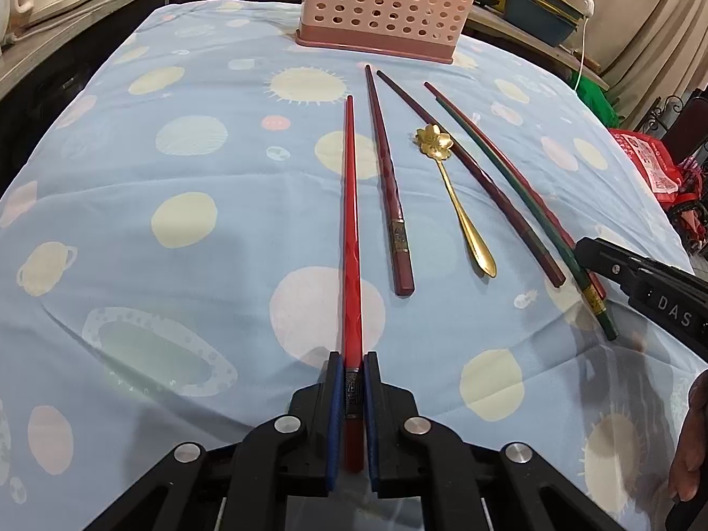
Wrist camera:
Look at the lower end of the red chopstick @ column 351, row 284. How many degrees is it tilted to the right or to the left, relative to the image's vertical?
right by 1 deg
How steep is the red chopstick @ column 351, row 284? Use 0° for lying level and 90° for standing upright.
2 deg
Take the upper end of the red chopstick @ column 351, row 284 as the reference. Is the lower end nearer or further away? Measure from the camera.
nearer
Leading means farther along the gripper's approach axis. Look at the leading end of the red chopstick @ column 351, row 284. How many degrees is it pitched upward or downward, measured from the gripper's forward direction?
up by 43 deg
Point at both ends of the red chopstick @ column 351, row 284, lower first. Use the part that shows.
column 354, row 473 and column 348, row 95
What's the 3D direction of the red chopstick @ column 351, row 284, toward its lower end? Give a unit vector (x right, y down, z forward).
x=0.02, y=0.83, z=-0.56
